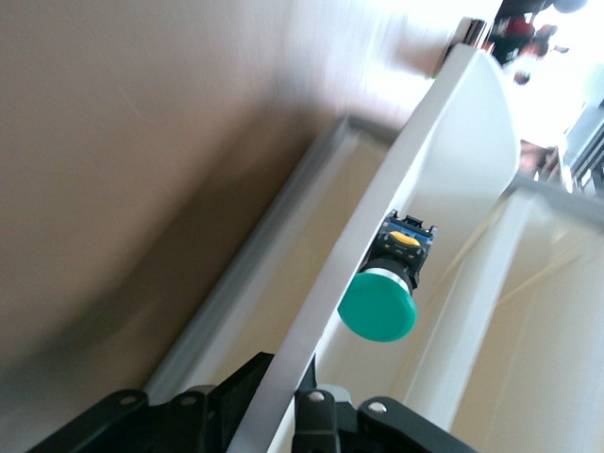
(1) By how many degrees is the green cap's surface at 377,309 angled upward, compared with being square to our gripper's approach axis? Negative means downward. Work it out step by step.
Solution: Normal (right, down, forward): x=-0.28, y=0.37, z=-0.89
Fingers: x=0.01, y=-0.08, z=1.00
Result: -18
